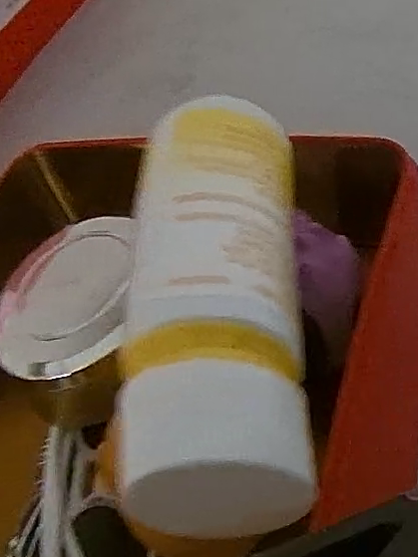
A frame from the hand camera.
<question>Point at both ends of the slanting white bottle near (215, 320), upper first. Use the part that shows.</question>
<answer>(230, 97) and (228, 543)</answer>
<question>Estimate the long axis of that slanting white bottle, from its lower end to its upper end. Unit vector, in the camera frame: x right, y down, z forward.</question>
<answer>[0.03, -0.82, 0.57]</answer>
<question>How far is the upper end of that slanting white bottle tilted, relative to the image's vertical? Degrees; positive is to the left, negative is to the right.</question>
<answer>0</answer>
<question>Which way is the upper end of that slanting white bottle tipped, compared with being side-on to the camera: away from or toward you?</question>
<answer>Away.</answer>
